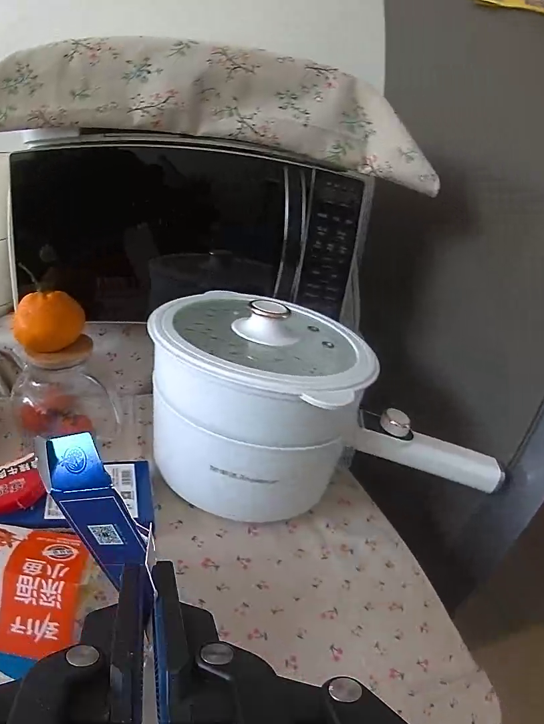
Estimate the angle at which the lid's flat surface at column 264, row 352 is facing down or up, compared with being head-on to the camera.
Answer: Up by 65°
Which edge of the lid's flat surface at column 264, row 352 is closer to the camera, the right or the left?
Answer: The left edge
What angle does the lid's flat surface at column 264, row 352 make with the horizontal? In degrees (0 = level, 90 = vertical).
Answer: 1°
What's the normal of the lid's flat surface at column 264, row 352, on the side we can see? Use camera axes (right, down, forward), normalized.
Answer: [0.20, -0.88, -0.42]
